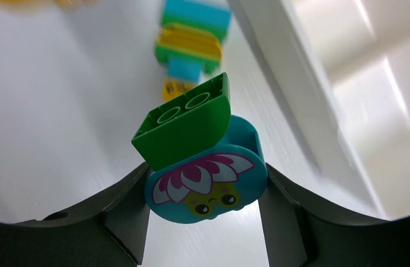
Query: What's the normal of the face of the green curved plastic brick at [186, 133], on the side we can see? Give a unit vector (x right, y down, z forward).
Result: [0.00, 0.46, -0.89]
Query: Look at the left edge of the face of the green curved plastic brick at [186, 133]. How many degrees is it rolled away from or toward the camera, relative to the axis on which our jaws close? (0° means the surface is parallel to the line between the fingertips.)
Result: 1 deg toward the camera
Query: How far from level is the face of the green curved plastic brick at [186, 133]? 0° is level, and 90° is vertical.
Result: 23 deg
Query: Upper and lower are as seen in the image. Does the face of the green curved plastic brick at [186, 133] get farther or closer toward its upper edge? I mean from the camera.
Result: closer
